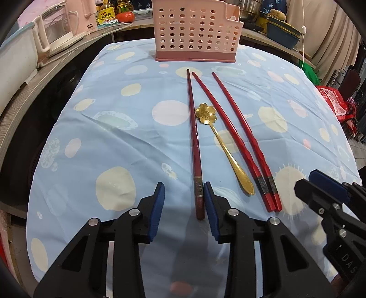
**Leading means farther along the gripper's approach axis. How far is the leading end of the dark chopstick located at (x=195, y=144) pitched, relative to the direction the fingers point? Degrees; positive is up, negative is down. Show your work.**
Ends: upper (x=187, y=68); lower (x=200, y=220)
Axis, lower to upper (right, down, forward): [-0.02, -0.86, 0.51]
Fingers: [-0.01, -0.27, 0.96]
Result: 44

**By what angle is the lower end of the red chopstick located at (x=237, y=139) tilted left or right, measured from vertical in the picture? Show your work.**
Ends: lower (x=272, y=211); upper (x=192, y=72)
Result: 30° right

